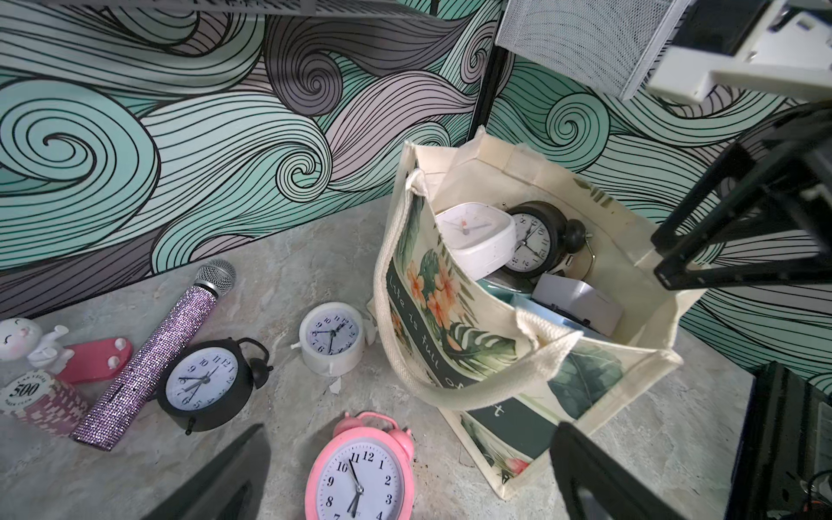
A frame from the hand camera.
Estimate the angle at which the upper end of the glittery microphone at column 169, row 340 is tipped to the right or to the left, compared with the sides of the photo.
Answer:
to the right by 38 degrees
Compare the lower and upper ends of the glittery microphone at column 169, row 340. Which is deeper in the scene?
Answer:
the upper end
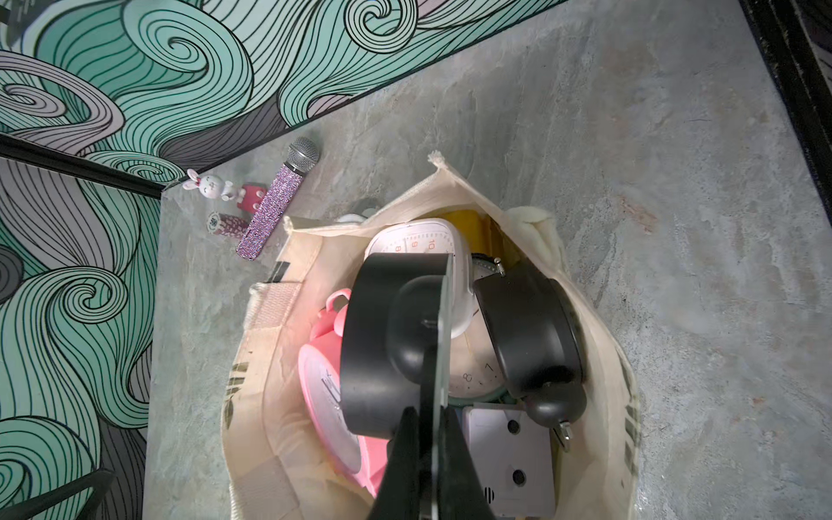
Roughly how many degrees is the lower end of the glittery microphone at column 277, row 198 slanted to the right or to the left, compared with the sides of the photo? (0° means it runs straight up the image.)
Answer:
to the left by 30 degrees
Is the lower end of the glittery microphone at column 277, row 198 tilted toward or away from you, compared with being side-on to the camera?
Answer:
away from me
